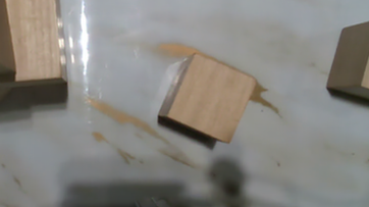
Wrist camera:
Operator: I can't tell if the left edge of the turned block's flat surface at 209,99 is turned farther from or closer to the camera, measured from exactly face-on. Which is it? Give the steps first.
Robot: Normal (right, down, forward): x=0.18, y=0.00, z=-0.98
Result: Closer to the camera.
